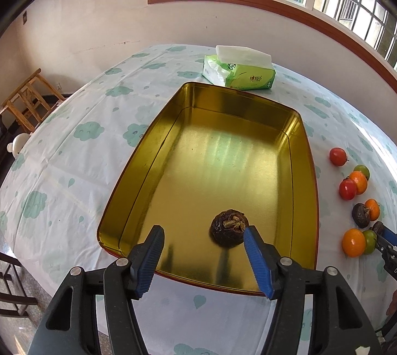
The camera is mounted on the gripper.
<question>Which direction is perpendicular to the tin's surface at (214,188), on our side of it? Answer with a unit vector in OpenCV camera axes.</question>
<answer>[0.06, -0.52, -0.86]</answer>
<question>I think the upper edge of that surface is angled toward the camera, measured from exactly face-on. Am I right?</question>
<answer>no</answer>
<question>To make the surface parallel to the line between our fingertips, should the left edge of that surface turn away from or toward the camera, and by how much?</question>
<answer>turn it away from the camera by 4 degrees</answer>
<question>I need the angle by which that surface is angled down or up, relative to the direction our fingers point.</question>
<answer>up by 44 degrees</answer>
